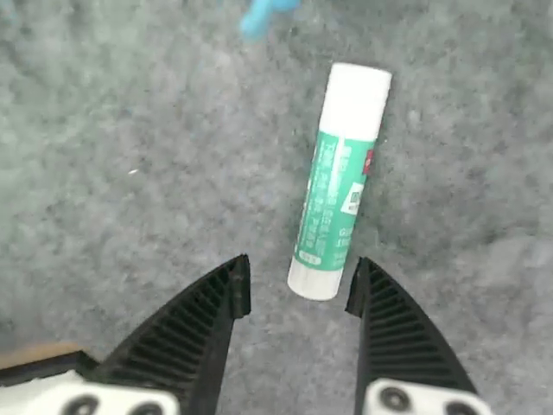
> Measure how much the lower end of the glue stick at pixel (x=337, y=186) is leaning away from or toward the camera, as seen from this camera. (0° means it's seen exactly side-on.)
15° away
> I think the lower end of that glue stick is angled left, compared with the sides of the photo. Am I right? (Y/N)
Y
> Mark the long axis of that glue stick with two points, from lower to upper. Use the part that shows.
(x=310, y=299) and (x=365, y=65)
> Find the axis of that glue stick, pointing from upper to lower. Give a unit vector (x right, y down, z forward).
[-0.17, 0.93, 0.32]
